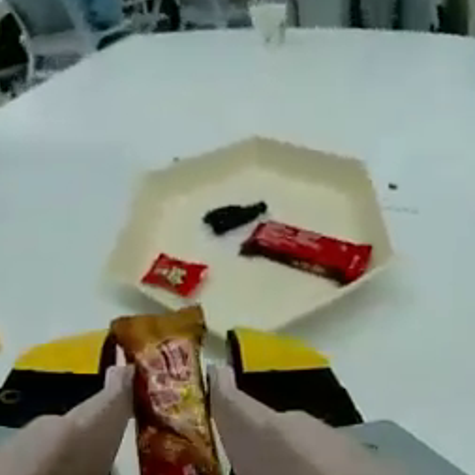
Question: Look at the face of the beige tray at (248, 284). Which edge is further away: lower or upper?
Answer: Upper.

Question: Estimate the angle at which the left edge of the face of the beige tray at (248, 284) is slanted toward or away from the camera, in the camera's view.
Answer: Away by 5 deg.

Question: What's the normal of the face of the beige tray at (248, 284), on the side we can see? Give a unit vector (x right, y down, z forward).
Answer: x=-0.10, y=-0.71, z=-0.70

